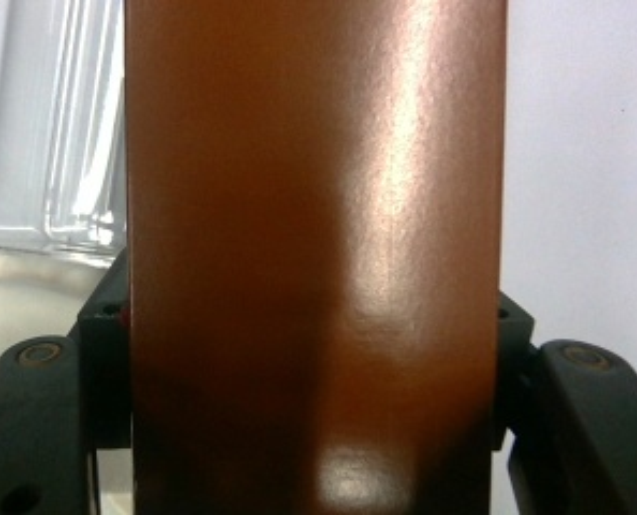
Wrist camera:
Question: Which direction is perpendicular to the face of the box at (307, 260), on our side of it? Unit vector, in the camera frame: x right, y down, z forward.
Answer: (0.14, 0.08, -0.99)

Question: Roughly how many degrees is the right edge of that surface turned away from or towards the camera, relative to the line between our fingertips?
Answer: towards by 1 degree

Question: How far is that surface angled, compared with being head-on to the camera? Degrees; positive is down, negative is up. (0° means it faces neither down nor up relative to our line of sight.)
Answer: 5

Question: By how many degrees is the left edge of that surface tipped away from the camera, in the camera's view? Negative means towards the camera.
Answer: -7

